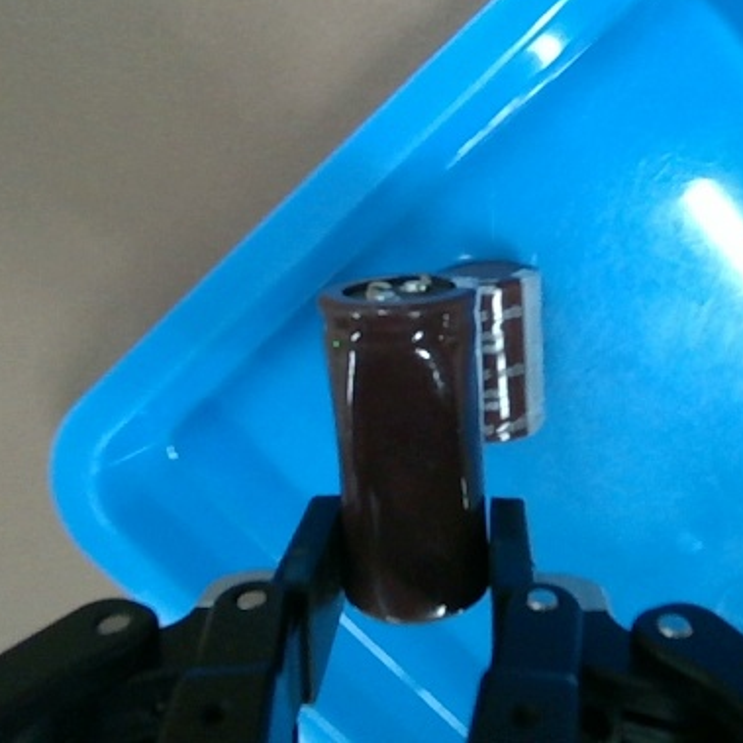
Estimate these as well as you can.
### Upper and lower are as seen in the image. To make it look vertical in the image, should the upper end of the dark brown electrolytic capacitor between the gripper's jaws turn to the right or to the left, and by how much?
turn it to the right by 4 degrees

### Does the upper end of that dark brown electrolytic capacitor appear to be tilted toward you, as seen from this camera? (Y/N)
Y

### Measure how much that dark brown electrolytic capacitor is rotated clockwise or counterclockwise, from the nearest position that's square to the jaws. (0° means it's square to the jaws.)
counterclockwise by 2 degrees

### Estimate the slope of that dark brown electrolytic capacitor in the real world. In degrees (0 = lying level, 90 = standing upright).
5 degrees

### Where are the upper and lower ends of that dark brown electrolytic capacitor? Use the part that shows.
(395,276) and (419,621)

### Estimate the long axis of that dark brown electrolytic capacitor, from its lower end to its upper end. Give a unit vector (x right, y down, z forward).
[-0.08, -0.97, -0.24]

